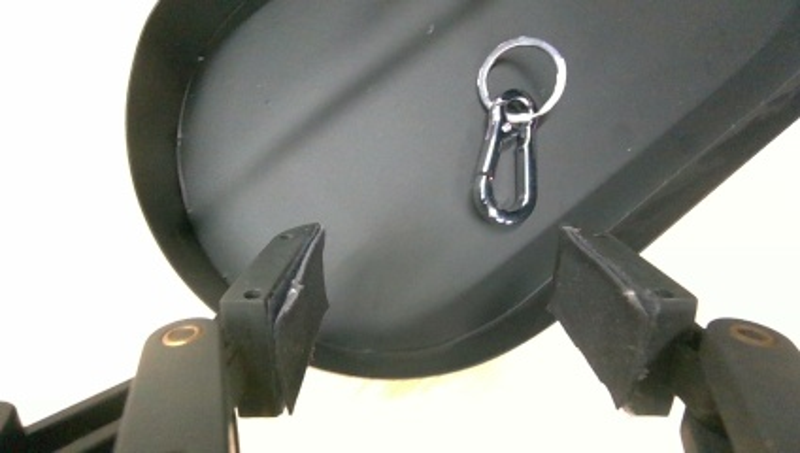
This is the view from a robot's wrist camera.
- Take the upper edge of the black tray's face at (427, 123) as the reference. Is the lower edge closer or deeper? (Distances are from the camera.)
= Closer.
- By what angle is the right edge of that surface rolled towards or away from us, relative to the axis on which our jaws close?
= 4 degrees away.
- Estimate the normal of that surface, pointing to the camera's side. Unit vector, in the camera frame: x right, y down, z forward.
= (0.07, -0.11, -0.99)
